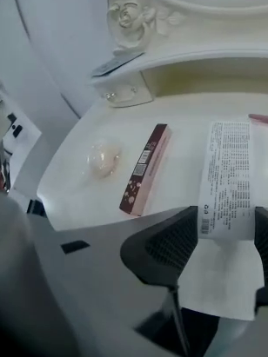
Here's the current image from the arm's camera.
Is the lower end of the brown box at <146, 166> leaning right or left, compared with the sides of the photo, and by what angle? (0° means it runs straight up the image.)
22° left
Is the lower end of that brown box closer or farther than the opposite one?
closer
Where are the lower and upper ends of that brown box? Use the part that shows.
<129, 213> and <166, 124>
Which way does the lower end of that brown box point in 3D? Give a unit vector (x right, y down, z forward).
[-0.36, 0.91, -0.22]
